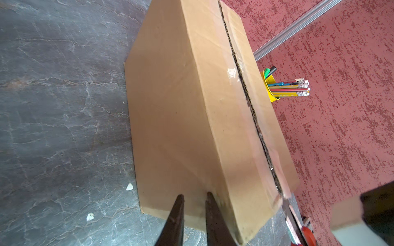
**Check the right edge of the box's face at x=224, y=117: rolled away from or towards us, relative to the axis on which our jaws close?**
away

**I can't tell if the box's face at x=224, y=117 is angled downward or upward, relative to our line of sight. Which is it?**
up

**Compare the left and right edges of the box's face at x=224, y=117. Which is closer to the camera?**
left

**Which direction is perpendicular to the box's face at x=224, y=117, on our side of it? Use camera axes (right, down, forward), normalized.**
[0.61, -0.32, -0.72]

